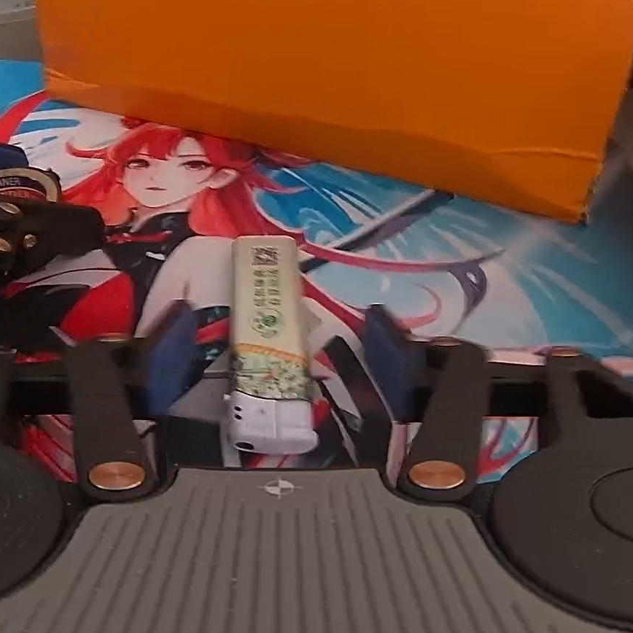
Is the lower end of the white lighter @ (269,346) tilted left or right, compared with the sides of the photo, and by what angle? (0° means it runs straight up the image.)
2° right
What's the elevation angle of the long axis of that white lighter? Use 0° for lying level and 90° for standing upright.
7°
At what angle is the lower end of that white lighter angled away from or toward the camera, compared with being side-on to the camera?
47° toward
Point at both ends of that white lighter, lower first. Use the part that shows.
(273,457) and (265,235)
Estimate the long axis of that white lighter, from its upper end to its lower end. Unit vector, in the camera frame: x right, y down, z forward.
[0.10, 0.67, -0.73]
